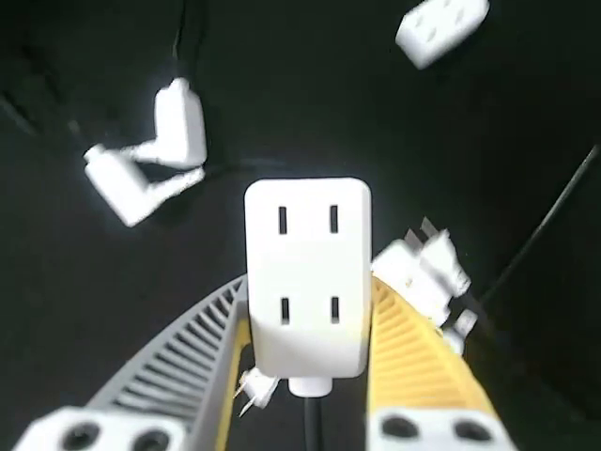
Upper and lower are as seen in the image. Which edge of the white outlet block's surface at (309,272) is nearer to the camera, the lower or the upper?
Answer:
the upper edge
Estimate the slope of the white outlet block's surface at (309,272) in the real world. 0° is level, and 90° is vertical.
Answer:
12 deg
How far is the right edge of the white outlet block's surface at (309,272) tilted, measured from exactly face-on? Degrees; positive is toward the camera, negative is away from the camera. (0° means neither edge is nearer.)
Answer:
-3
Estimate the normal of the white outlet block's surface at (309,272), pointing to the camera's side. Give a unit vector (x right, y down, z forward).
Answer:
x=0.02, y=0.15, z=-0.99
